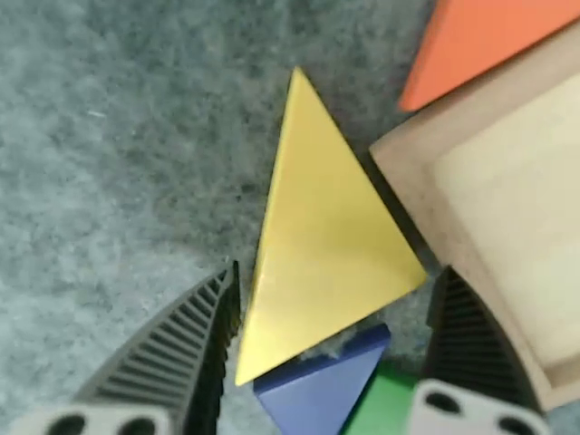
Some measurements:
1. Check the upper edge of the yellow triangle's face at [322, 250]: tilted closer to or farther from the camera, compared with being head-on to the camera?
closer to the camera
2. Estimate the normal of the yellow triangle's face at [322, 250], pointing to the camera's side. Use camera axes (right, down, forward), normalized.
[0.05, 0.37, -0.93]
